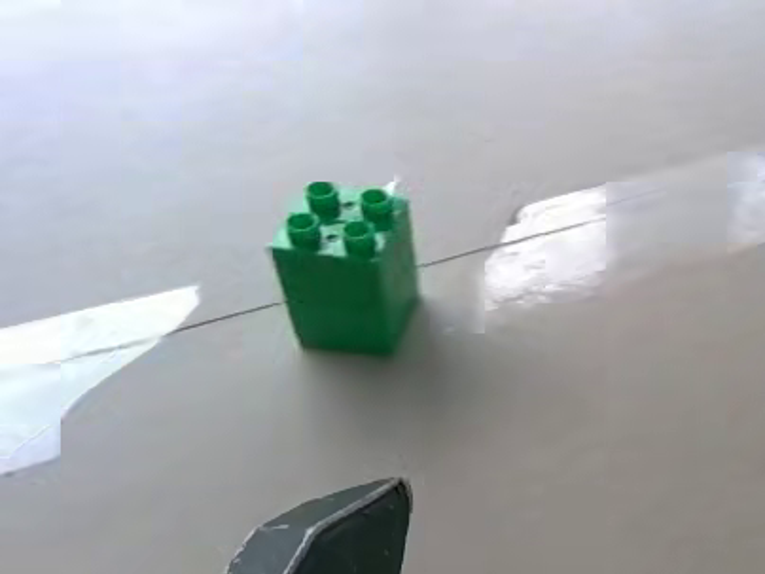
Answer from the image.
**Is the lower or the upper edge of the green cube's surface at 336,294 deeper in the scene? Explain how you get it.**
Normal (right, down, forward): [-0.35, 0.56, -0.75]
Result: Lower

